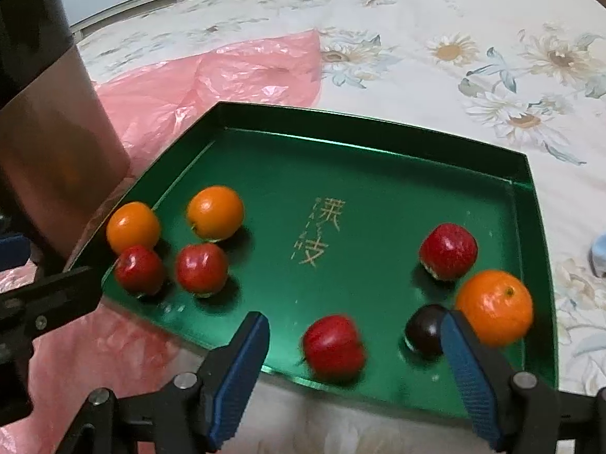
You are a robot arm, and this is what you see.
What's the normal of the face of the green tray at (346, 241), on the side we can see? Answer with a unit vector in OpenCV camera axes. x=-0.07, y=-0.65, z=-0.76
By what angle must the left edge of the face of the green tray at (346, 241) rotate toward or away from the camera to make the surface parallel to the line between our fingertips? turn it away from the camera by 3°
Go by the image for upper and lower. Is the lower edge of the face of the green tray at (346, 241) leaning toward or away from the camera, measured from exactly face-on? toward
